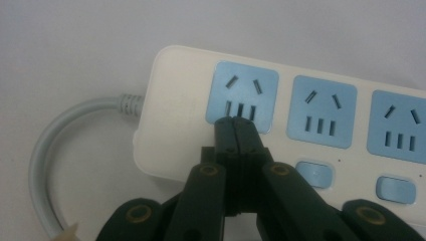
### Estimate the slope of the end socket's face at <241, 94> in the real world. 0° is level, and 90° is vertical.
1 degree.

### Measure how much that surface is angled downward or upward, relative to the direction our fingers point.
24 degrees up.

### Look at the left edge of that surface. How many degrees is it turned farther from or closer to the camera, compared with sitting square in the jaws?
1 degree farther.

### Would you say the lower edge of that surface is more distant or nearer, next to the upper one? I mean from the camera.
Nearer.

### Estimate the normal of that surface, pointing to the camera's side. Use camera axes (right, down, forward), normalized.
x=0.00, y=-0.11, z=-0.99

